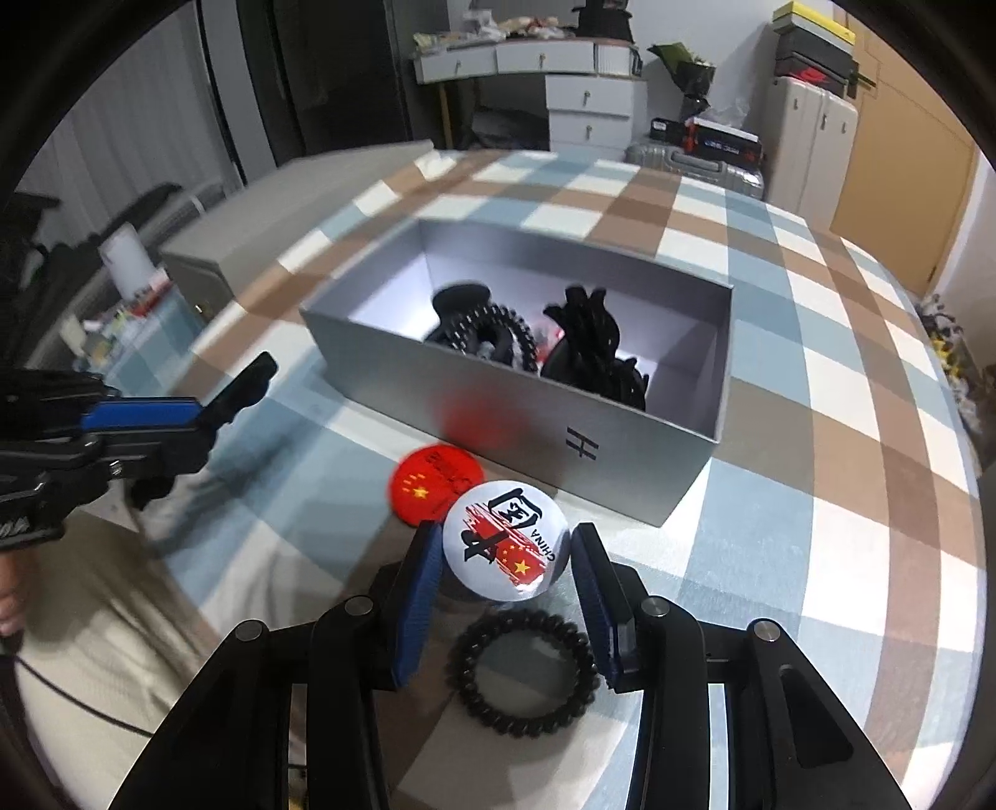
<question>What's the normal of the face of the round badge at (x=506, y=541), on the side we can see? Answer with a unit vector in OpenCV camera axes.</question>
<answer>(0.07, -0.62, -0.78)</answer>
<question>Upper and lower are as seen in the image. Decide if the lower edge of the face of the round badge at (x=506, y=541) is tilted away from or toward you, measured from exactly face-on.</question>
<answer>Toward me.</answer>
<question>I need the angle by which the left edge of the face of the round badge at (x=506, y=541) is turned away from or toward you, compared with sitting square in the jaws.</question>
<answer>5 degrees toward me.</answer>
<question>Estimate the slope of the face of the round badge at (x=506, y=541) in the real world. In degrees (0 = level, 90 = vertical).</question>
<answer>9 degrees.</answer>
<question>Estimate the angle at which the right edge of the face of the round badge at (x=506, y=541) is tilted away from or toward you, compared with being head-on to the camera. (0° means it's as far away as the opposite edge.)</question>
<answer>5 degrees away from me.</answer>
